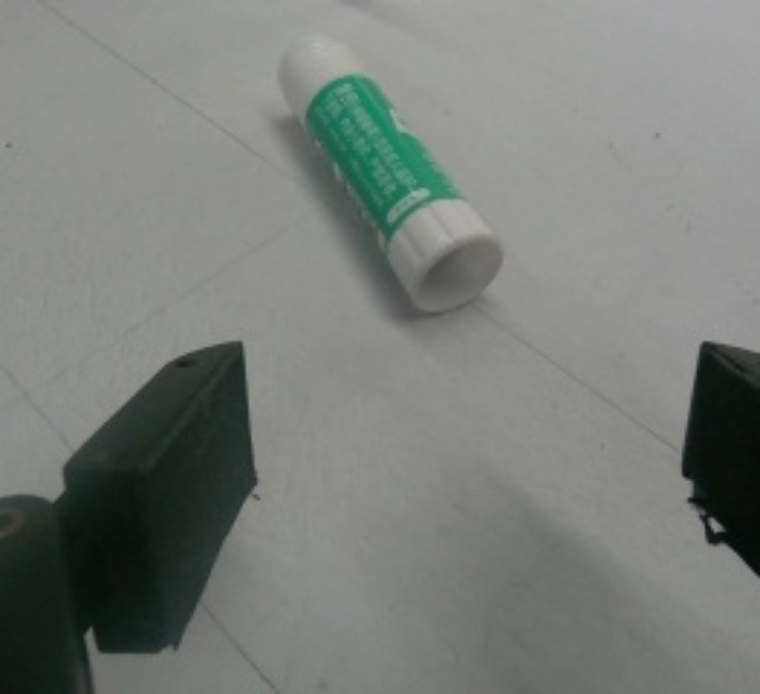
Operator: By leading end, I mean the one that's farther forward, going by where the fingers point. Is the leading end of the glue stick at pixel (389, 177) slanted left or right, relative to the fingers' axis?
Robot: left
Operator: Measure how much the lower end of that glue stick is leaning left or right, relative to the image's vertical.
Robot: 35 degrees right
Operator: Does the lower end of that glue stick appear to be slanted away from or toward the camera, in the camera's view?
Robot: toward
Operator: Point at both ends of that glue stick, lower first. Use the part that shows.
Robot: (473, 297) and (295, 44)
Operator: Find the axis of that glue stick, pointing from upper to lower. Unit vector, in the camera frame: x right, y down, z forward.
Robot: x=0.44, y=0.76, z=-0.49
